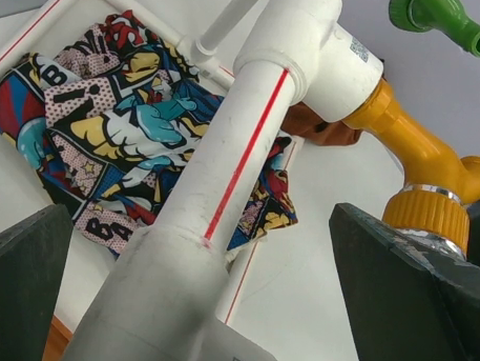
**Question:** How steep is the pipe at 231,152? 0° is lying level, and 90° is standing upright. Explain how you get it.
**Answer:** Ends: upper 274,63; lower 189,241
Axis, lower to upper (right, down, forward): x=0.33, y=-0.75, z=0.57
Up: x=0.50, y=-0.32, z=-0.81
Result: 3 degrees

